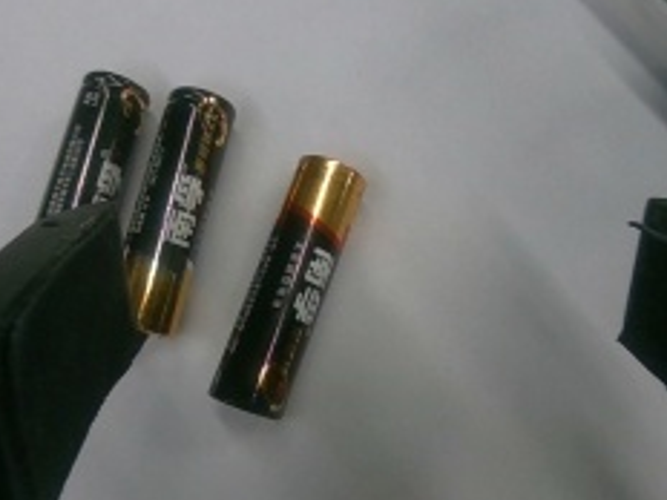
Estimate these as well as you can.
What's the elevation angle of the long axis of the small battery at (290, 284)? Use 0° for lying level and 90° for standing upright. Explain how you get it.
Ends: upper (337, 162); lower (242, 409)
Axis, lower to upper (right, down, forward): (0.35, -0.92, 0.16)
Up: (-0.07, -0.24, -0.97)
Result: 2°
